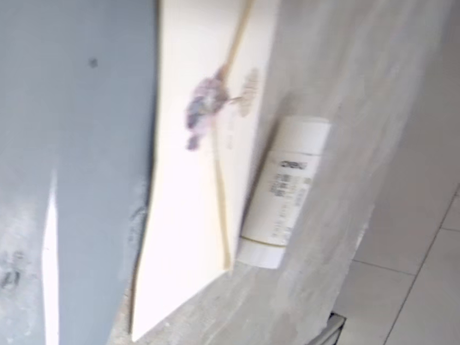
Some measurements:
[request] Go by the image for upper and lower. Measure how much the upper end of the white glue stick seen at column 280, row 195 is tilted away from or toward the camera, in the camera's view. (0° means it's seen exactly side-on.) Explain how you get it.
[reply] Ends: upper column 311, row 117; lower column 253, row 265
Axis, lower to upper (right, down, forward): x=0.23, y=-0.97, z=-0.04
Result: 4 degrees toward the camera.
